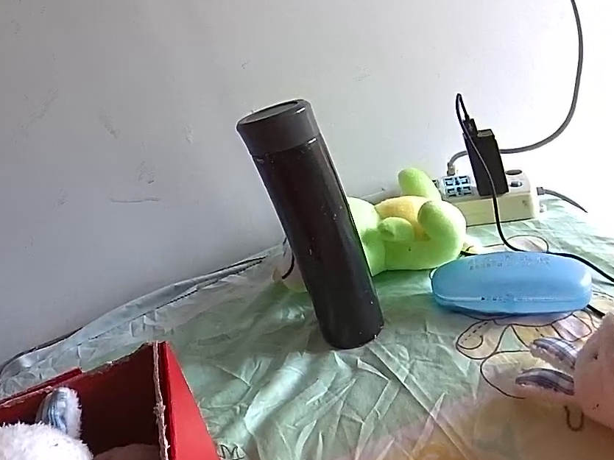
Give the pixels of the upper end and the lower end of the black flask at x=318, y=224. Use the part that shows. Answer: x=271, y=106 and x=355, y=347
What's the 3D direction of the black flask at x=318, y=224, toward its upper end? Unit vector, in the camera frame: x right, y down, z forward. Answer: (-0.30, -0.89, -0.33)
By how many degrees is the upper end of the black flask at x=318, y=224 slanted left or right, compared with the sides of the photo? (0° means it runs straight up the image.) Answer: 19 degrees left
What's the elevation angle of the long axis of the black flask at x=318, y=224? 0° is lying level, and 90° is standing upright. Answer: 89 degrees
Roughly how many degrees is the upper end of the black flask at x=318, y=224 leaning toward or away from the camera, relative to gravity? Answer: 1 degree away
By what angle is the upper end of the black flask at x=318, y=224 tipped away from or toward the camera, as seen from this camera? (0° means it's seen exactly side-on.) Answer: 20 degrees toward
